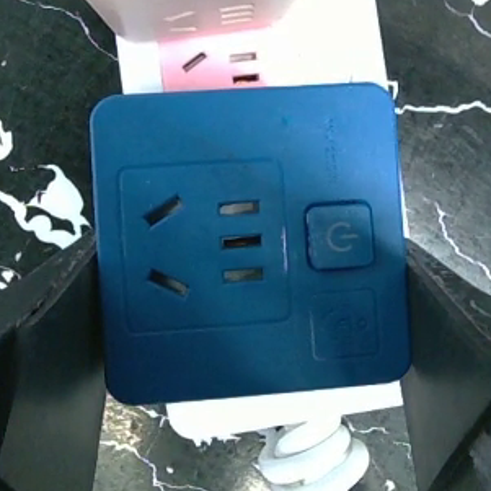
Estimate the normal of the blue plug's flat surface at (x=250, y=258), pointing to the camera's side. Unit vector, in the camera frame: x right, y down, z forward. [0.02, 0.08, -1.00]
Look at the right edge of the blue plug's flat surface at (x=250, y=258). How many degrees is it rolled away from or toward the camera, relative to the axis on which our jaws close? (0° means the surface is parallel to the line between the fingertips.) away from the camera by 3°
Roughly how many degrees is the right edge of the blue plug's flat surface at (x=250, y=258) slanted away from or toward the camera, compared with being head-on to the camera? away from the camera by 1°
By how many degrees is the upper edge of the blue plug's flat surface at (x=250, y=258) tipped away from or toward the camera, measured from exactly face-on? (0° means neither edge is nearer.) toward the camera by 6°
